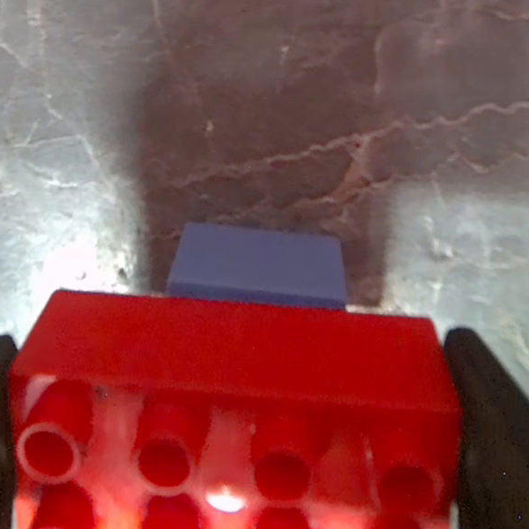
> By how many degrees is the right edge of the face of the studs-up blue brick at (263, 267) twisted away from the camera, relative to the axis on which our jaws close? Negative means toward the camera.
2
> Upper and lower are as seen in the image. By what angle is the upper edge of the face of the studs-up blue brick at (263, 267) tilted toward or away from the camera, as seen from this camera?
Away by 58 deg.
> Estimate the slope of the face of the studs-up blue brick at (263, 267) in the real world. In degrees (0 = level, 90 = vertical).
90 deg.
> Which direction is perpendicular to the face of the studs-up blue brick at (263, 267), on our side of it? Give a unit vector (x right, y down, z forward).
(0.06, -0.85, -0.52)
